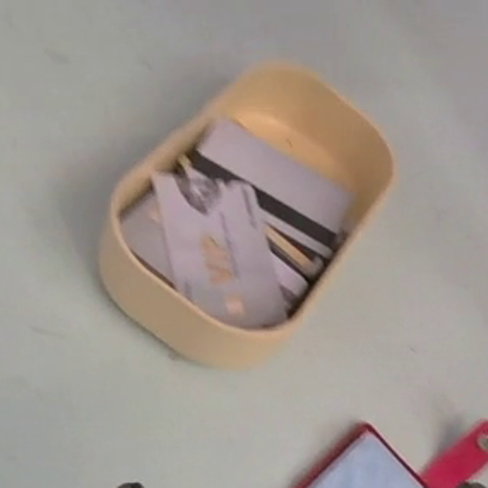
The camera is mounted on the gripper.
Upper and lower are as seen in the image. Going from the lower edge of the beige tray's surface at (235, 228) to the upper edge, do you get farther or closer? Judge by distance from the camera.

Farther.

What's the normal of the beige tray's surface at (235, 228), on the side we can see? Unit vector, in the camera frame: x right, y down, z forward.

x=0.37, y=-0.59, z=-0.72

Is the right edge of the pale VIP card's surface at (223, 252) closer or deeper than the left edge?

Deeper.

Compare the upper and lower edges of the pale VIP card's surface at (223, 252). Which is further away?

Upper.

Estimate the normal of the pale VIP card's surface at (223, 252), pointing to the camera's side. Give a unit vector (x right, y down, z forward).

x=0.37, y=-0.58, z=-0.73

